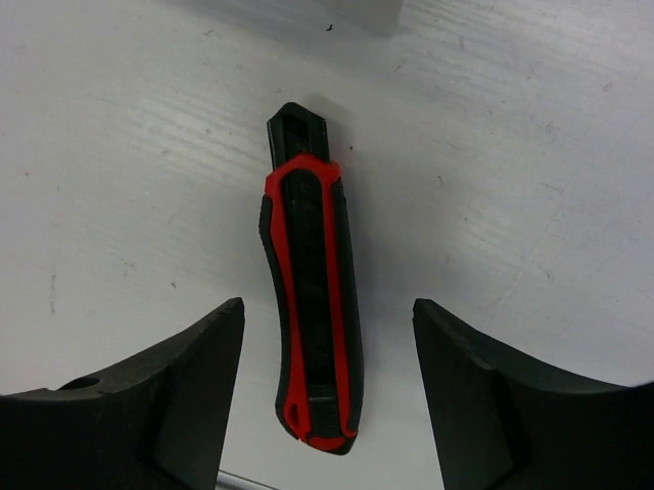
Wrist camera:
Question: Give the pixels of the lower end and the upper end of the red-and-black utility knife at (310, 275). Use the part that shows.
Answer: (331, 456) and (291, 103)

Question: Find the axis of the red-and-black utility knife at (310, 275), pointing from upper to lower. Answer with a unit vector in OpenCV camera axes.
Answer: x=0.09, y=0.92, z=0.38

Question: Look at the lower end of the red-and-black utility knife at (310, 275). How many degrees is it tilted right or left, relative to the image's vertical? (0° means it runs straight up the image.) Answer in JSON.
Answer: {"direction": "right", "degrees": 6}

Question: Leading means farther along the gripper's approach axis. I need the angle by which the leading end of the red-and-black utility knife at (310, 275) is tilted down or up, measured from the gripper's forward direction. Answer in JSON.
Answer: {"direction": "up", "degrees": 65}

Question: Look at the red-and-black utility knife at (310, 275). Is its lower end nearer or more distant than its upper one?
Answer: more distant

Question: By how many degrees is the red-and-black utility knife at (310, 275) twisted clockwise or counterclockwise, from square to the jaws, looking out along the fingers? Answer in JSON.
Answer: {"direction": "counterclockwise", "degrees": 5}

